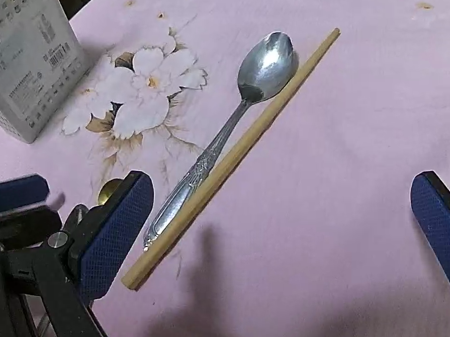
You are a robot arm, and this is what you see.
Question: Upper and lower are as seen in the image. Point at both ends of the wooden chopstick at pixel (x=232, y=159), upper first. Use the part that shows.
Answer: (x=338, y=28) and (x=126, y=286)

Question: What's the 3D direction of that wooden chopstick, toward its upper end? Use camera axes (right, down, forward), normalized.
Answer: (0.61, -0.75, 0.27)

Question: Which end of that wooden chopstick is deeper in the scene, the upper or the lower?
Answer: Upper.

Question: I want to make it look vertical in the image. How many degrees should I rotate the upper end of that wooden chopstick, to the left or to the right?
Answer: Turn it 39° left.

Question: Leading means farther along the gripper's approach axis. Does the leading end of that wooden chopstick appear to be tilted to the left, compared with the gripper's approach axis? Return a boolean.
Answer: False

